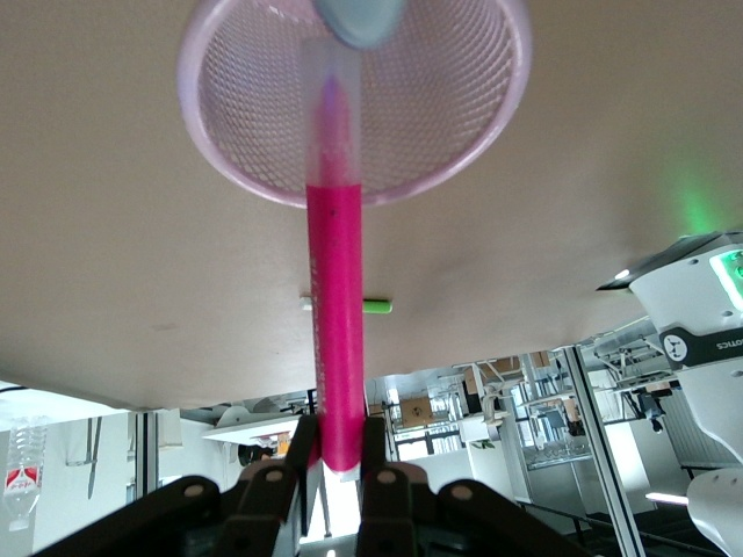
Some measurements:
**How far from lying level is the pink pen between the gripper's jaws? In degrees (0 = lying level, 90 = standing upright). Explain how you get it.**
Ends: upper column 328, row 38; lower column 344, row 472
Axis, lower to upper (right, down, forward): (-0.01, -0.94, -0.33)
Up: (0.15, 0.92, -0.35)
Result: 49 degrees

